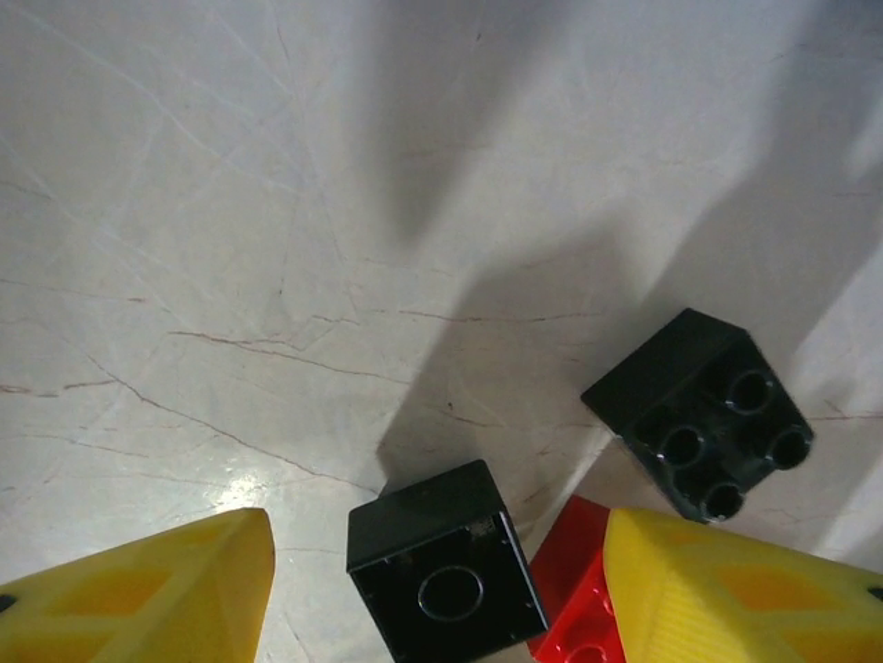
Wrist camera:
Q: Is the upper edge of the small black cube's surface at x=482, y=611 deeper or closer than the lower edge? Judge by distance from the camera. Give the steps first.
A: Normal (right, down, forward): x=0.13, y=0.23, z=-0.96
Result: closer
